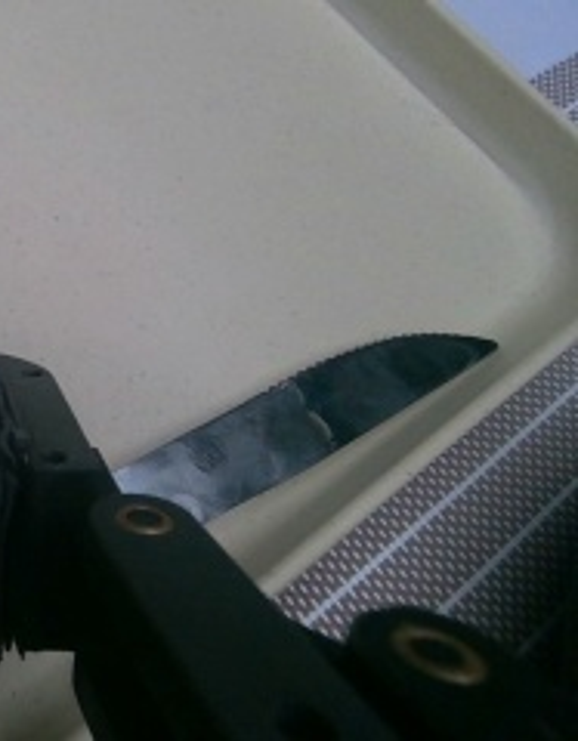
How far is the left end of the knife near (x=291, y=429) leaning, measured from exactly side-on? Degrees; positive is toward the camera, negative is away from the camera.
45

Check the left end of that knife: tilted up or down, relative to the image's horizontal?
down

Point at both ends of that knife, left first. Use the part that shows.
(x=133, y=511) and (x=484, y=329)

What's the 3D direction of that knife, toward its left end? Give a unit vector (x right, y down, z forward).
[-0.63, 0.34, -0.70]

